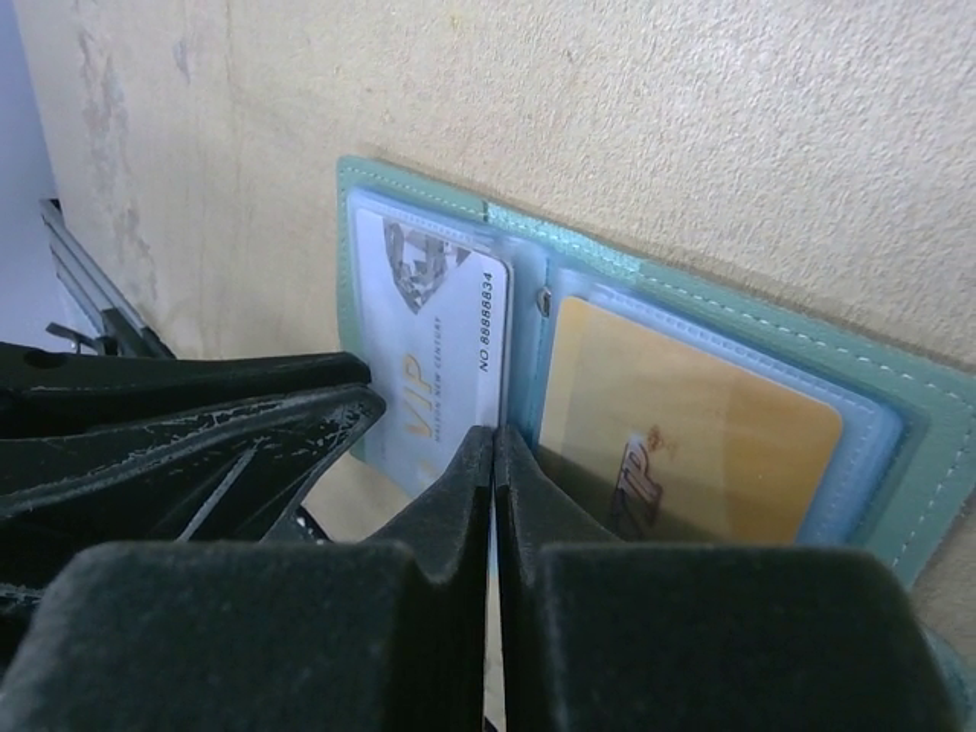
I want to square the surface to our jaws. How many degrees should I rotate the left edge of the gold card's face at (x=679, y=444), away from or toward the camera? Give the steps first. Normal (right, down, forward): x=-0.69, y=0.31, z=-0.65
Line between the fingertips: x=1.00, y=-0.01, z=-0.02
Result: Turn it 43 degrees toward the camera.
